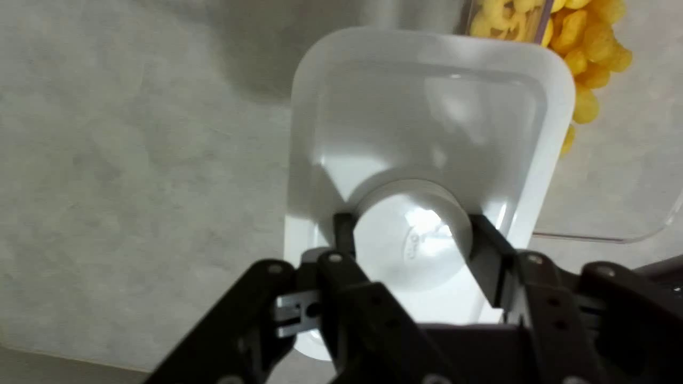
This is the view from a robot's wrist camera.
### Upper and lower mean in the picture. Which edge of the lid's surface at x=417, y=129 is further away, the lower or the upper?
Lower

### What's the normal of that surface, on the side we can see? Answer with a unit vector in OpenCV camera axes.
(0.03, 0.37, -0.93)

